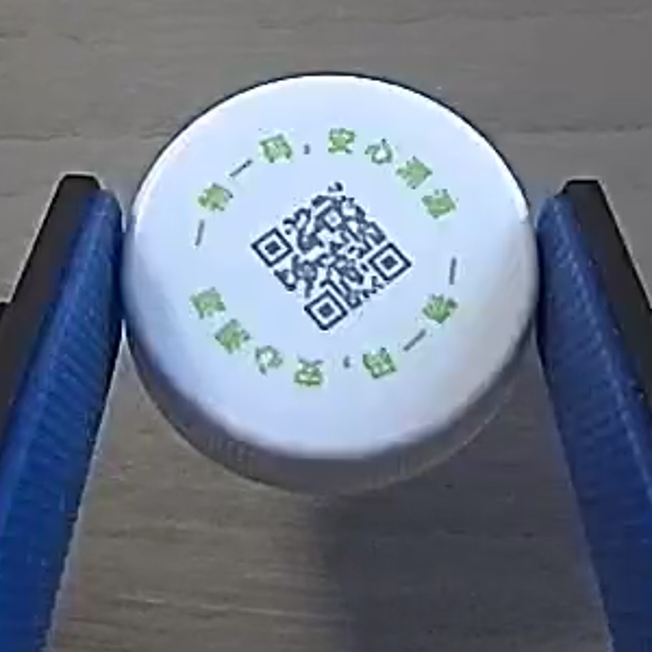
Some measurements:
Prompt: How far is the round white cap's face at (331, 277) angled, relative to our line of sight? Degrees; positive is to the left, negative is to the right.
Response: 2

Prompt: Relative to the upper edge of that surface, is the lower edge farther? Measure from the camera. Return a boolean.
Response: False

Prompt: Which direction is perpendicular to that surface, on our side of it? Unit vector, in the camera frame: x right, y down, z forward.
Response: [-0.04, -0.36, -0.93]

